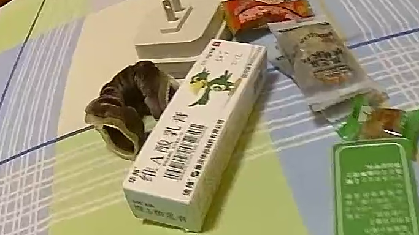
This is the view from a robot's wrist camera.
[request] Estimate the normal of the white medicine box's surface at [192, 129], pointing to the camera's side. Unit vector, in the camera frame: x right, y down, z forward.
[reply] [-0.12, -0.71, -0.69]
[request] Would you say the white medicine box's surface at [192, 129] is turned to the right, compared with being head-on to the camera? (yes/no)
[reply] No
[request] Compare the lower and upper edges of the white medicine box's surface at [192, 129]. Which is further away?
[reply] The upper edge
